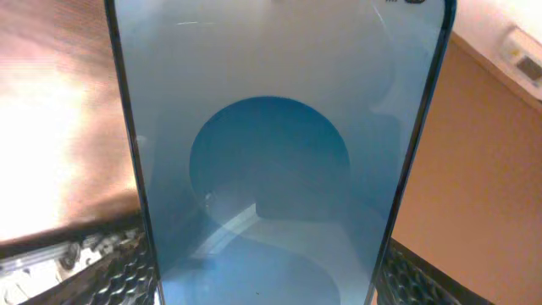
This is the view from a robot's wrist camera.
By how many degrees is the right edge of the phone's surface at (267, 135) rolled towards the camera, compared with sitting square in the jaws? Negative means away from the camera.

2

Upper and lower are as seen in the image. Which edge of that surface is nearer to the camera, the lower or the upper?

Upper

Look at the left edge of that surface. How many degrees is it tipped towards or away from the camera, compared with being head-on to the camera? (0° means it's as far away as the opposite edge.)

Away by 4°

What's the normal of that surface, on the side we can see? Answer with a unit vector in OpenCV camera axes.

[-0.05, 0.41, -0.91]

